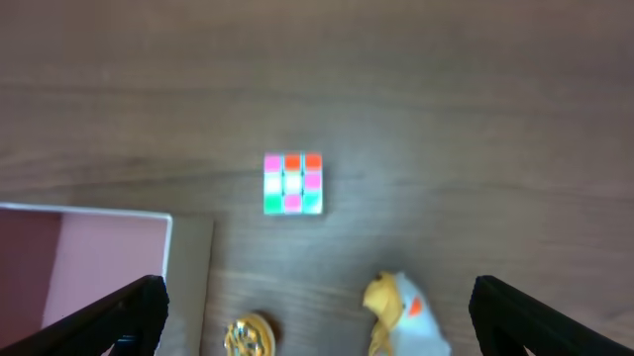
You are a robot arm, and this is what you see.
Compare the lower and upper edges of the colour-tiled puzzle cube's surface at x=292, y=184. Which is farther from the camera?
The upper edge

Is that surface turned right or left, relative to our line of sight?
Left

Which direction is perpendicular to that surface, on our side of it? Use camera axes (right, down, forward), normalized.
[-0.10, -0.17, -0.98]

